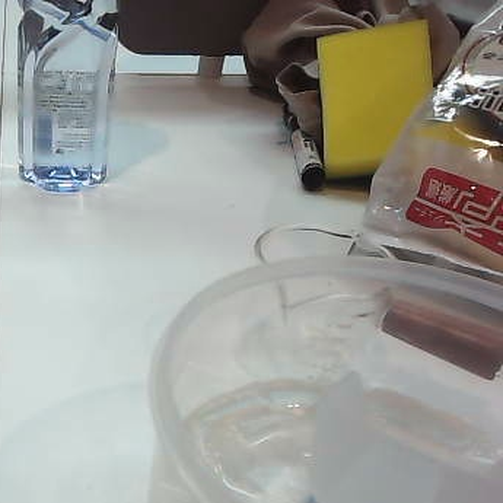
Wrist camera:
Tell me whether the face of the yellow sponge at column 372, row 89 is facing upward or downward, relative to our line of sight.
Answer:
up
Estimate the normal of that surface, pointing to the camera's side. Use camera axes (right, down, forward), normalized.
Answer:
x=-0.13, y=-0.29, z=-0.95
